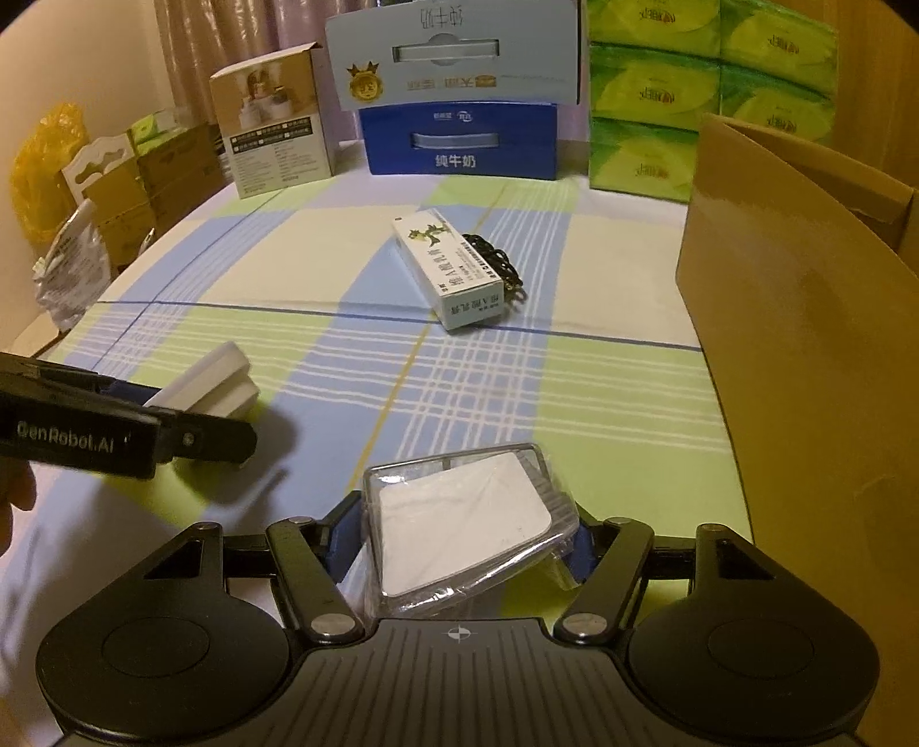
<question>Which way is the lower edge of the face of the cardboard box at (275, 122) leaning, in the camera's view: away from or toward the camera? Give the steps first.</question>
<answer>Normal (right, down, forward): [0.13, 0.70, -0.70]
Result: Away</answer>
